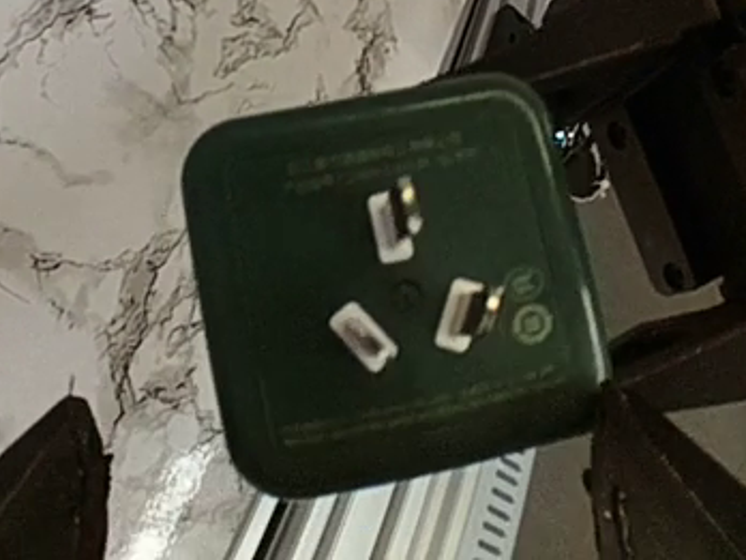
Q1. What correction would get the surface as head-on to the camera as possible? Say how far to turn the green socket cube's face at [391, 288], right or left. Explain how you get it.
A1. Normal (right, down, forward): x=0.05, y=-0.03, z=-1.00
Result: Turn it left by 4 deg

